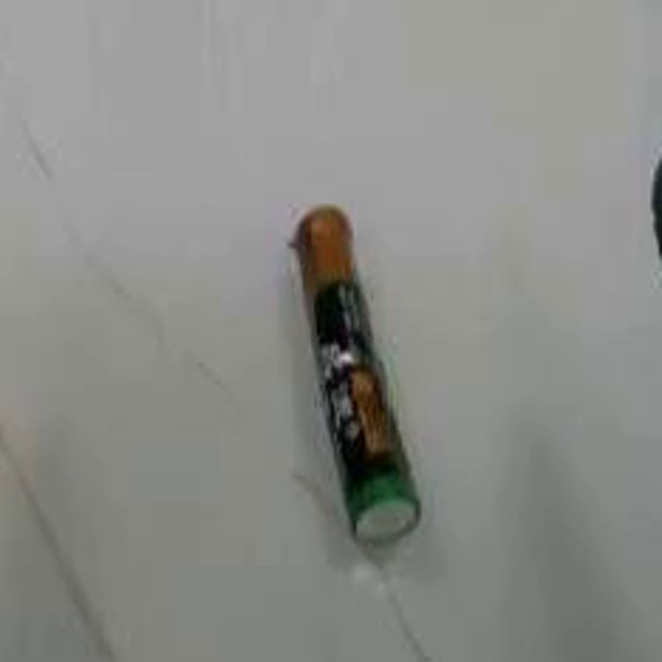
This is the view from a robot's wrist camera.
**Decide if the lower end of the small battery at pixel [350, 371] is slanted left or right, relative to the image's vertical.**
Right

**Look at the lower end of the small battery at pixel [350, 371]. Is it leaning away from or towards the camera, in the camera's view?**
Towards the camera

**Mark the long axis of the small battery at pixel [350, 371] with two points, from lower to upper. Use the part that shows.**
[389, 542] and [313, 209]

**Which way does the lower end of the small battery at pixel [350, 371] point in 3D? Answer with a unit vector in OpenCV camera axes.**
[0.22, 0.77, -0.60]

